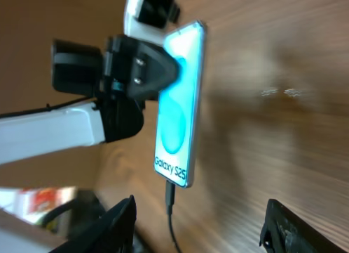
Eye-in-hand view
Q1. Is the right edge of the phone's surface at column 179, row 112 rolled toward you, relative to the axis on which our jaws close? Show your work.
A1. Normal (right, down, forward): [-0.85, -0.03, -0.52]
Line between the fingertips: [0.99, 0.01, -0.12]
Result: yes

